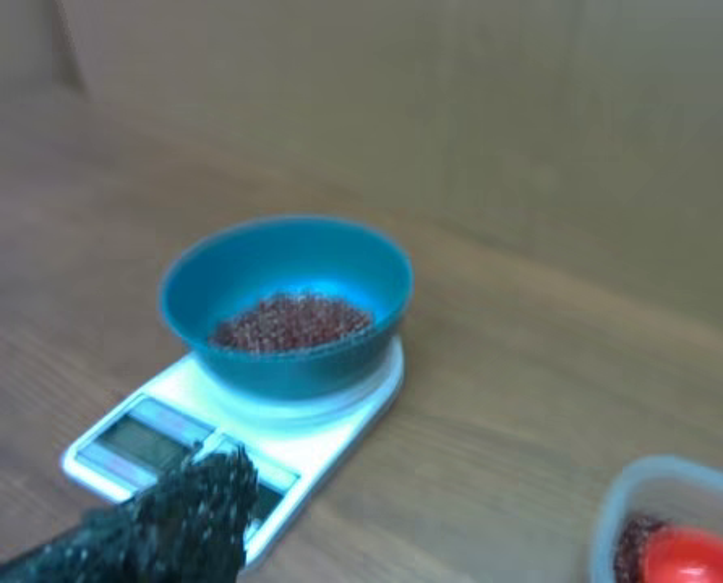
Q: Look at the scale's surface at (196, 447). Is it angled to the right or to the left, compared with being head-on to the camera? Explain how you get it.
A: Normal (right, down, forward): x=-0.09, y=-0.74, z=-0.67
Result: Left.
